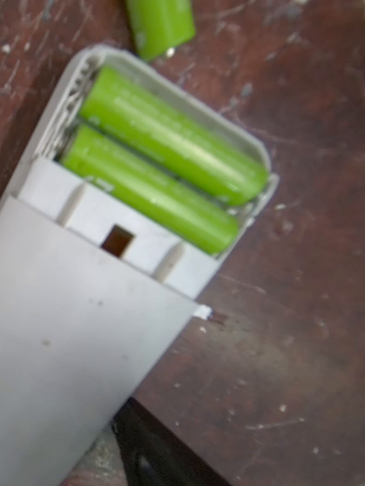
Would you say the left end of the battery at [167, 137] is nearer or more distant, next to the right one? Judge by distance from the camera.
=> nearer
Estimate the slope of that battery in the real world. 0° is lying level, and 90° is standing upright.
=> 1 degree
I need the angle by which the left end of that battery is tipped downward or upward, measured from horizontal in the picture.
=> 31 degrees up
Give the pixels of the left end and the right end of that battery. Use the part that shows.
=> [89, 89] and [259, 193]
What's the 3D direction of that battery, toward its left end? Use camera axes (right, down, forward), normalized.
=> [-0.69, -0.45, -0.57]
